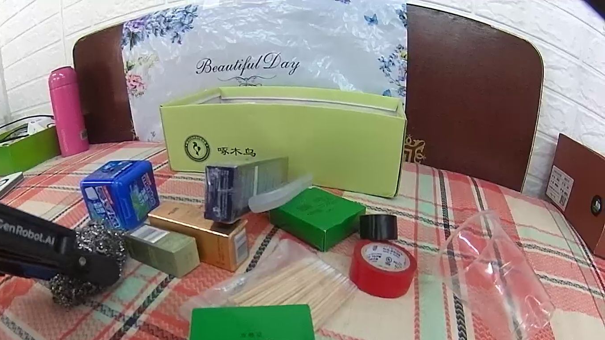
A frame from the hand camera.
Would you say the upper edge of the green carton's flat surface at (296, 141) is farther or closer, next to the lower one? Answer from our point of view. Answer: Closer.
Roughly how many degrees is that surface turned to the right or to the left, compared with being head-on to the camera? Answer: To the left by 16 degrees.
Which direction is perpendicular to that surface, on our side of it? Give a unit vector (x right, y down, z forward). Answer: x=-0.25, y=0.37, z=-0.90
